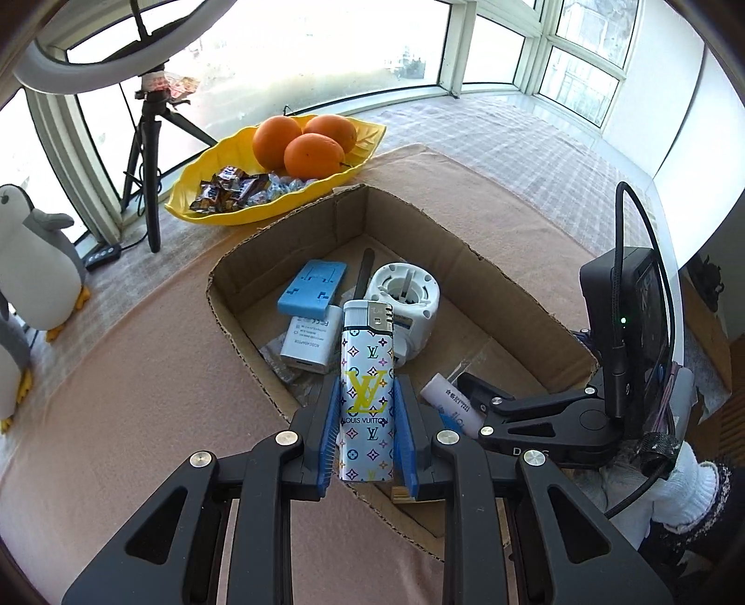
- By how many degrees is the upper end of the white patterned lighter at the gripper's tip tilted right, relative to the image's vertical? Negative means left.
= 1
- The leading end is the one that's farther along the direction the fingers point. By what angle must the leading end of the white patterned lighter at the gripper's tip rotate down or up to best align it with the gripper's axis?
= turn it 52 degrees down
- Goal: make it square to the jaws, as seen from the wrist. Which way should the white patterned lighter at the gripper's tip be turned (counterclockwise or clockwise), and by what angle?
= turn it 1 degree counterclockwise
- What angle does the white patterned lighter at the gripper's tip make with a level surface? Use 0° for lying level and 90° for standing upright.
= 9 degrees
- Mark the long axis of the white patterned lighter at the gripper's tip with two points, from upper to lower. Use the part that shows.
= <368, 300> and <365, 482>
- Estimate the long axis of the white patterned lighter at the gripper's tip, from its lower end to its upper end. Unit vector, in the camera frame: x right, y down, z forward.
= (0.00, -0.91, 0.41)
